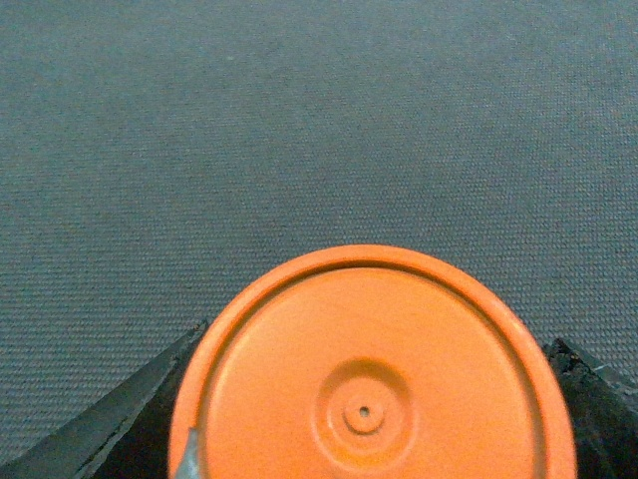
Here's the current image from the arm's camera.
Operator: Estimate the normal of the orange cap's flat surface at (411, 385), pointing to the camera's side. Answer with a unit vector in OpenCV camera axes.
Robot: (0.02, -0.39, -0.92)
